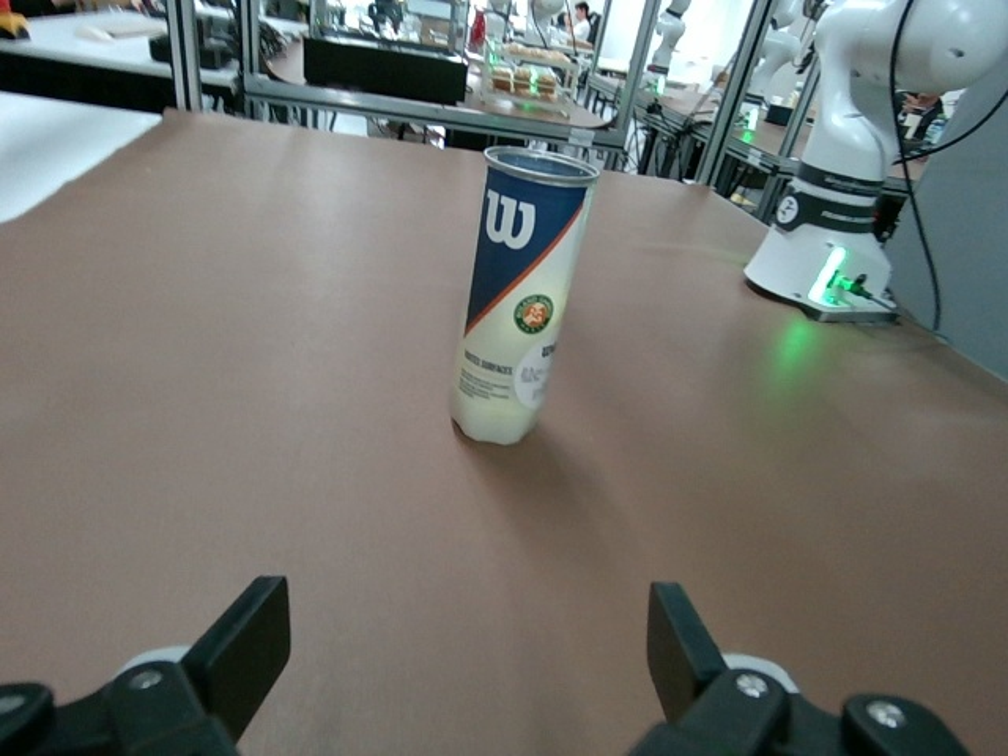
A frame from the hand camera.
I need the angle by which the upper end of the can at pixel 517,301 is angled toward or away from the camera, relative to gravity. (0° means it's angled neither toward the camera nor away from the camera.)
toward the camera by 1 deg

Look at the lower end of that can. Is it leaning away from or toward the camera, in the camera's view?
away from the camera

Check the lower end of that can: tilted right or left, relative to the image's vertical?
left

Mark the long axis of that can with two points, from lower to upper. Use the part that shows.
486,442 and 549,151

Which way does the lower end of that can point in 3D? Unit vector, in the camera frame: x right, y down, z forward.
(-0.18, 0.83, 0.53)

